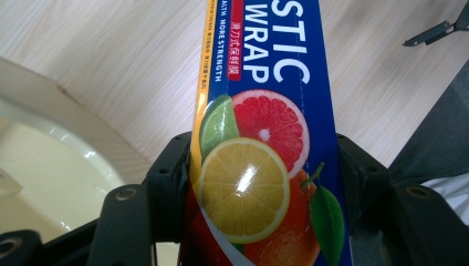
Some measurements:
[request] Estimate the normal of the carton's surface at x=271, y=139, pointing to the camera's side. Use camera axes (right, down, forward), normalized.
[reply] [0.04, -0.34, -0.94]
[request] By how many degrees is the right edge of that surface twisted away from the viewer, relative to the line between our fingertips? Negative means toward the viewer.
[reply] 2
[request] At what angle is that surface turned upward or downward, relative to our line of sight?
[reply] Up by 19°
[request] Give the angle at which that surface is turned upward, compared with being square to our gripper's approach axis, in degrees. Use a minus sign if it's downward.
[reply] 37
